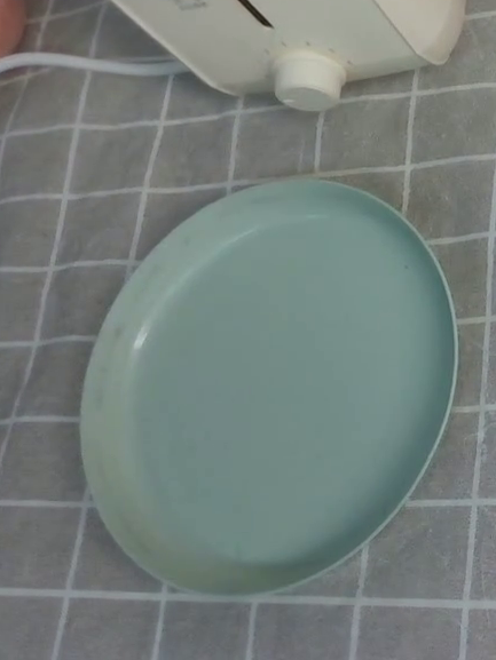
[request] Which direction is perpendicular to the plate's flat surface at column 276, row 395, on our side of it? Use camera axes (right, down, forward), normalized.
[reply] (-0.58, -0.27, -0.77)
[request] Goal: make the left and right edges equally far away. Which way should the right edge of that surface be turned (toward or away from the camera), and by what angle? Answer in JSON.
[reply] {"turn": "away", "degrees": 35}
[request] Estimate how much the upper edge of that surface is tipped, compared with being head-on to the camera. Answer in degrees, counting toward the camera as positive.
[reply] -15
